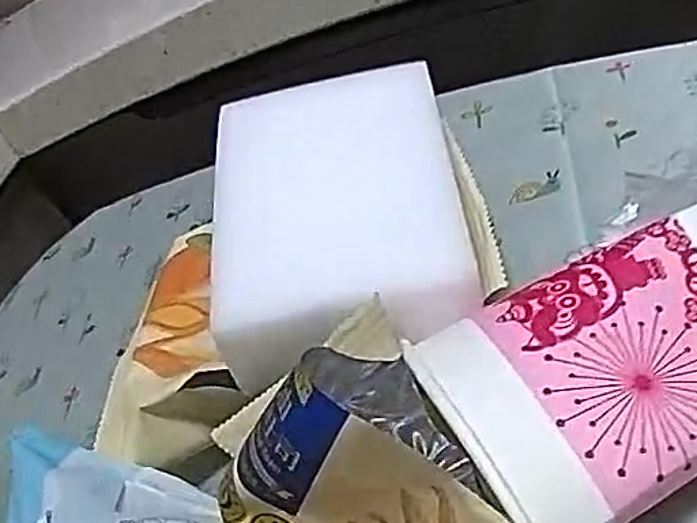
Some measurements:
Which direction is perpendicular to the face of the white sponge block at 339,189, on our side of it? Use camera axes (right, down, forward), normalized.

(-0.18, -0.67, -0.72)

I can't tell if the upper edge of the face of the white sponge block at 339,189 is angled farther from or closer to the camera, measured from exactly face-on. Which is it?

Farther.

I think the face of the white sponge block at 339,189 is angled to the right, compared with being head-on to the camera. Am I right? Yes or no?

No.

